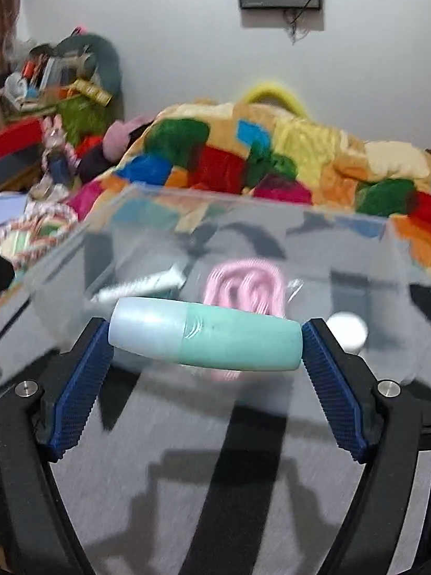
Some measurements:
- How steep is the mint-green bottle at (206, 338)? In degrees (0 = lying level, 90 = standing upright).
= 9°
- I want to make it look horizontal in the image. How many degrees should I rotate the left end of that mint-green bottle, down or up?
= Turn it down by 7°
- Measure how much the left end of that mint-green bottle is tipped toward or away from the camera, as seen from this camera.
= Toward the camera by 1°
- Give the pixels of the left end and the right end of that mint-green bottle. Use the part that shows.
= (109, 322) and (303, 348)
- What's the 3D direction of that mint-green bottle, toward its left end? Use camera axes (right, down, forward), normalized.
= x=-0.99, y=-0.13, z=-0.03
